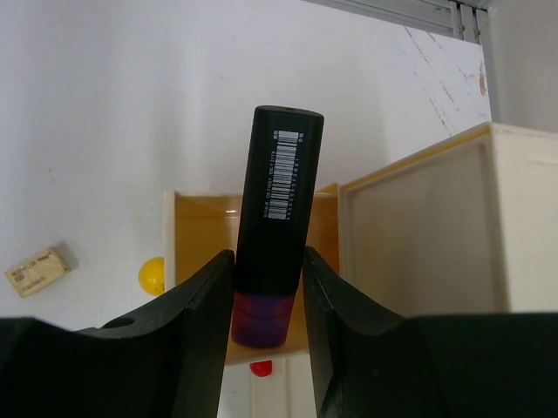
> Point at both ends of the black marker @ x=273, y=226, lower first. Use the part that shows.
x=254, y=347 and x=293, y=108
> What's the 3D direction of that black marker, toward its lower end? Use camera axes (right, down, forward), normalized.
[-0.15, 0.93, 0.34]
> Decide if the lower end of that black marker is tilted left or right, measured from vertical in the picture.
Left
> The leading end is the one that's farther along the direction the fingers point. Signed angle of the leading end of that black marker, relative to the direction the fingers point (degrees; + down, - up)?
-60
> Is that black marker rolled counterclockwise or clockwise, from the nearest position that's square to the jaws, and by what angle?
11 degrees clockwise
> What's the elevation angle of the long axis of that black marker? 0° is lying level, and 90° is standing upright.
30 degrees
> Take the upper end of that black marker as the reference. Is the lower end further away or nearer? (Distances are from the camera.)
Further away
